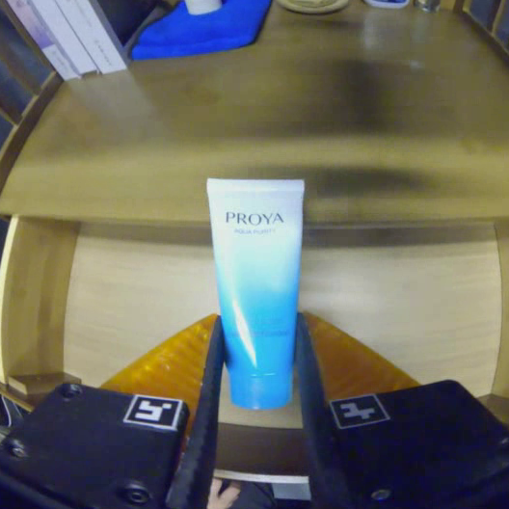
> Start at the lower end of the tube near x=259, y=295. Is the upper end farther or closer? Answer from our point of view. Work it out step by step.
Ends: upper x=259, y=178; lower x=260, y=409
Axis, lower to upper (right, down, forward): (0.00, -0.96, -0.27)
Result: Closer.
